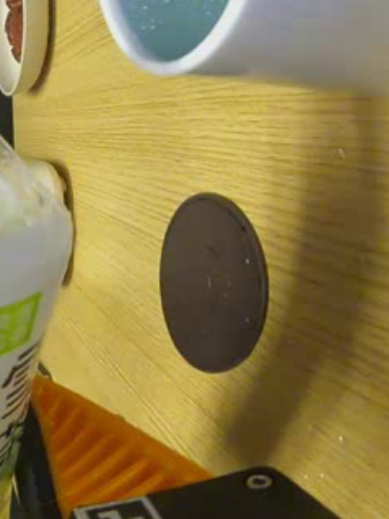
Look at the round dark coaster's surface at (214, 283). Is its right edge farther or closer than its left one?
Closer.
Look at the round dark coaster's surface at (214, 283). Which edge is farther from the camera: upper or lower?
Lower.
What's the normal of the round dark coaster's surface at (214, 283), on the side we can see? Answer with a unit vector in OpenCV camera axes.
(-0.82, 0.16, -0.55)
